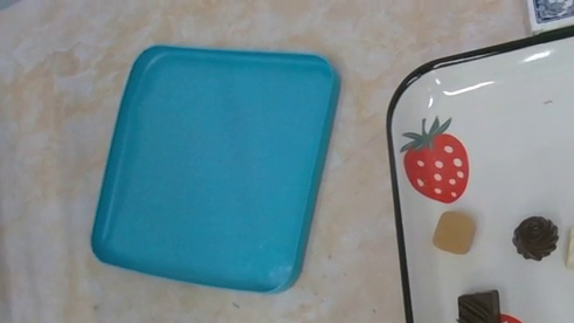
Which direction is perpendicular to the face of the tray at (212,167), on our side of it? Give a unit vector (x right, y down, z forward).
x=-0.53, y=-0.32, z=-0.79
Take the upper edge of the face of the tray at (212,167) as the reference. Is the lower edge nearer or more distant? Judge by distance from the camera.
Nearer
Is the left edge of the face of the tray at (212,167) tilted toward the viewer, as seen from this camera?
No
